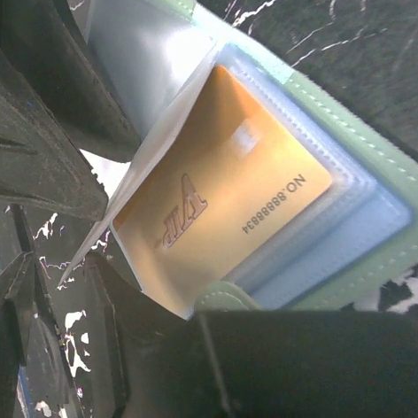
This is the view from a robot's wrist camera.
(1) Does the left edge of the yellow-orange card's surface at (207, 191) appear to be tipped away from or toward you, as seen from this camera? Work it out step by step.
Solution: Normal (right, down, forward): (-0.71, 0.02, -0.71)
Result: away from me
